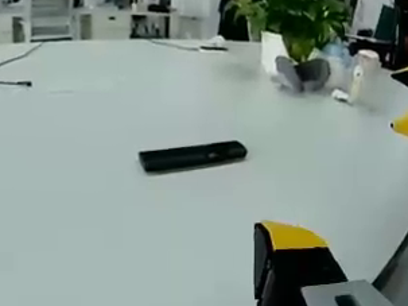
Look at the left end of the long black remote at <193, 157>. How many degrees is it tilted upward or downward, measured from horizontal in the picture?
Down by 8°

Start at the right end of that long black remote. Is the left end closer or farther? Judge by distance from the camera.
Closer

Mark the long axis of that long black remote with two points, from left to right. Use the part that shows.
<139, 163> and <246, 148>

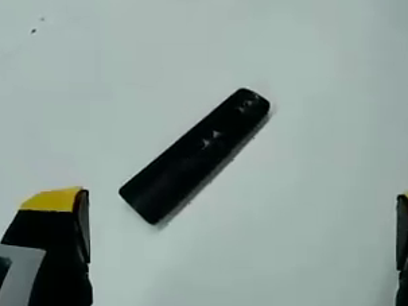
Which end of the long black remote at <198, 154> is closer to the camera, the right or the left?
Left

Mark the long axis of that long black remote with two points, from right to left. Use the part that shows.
<259, 94> and <135, 212>

